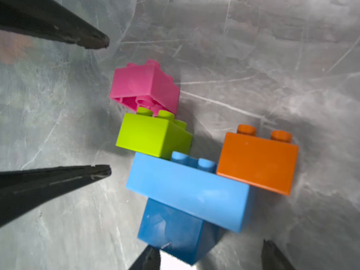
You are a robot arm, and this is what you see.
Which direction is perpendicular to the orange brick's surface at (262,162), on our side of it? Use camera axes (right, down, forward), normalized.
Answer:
[-0.39, -0.27, -0.88]
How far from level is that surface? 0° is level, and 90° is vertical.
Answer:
5 degrees
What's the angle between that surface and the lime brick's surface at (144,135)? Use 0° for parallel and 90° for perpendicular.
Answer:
2 degrees
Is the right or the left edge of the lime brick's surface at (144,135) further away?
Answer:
left
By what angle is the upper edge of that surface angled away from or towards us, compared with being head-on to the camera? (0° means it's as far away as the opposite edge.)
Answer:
away by 21 degrees
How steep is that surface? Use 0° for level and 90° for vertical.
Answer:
4 degrees
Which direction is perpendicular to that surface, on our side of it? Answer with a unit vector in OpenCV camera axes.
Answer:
[-0.40, -0.30, -0.87]
